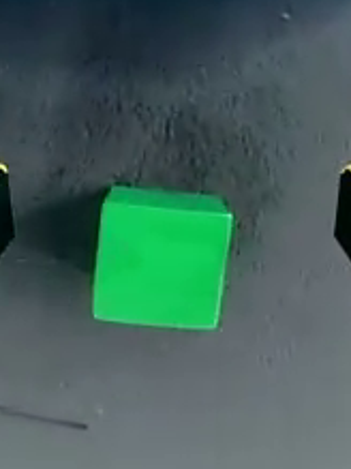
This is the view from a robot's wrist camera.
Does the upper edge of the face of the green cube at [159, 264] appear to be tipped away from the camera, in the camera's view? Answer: nope
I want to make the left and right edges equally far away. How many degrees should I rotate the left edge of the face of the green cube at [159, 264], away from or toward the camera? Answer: turn it 2° away from the camera
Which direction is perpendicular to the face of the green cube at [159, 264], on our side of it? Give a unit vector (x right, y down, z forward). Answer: [0.07, 0.25, -0.97]
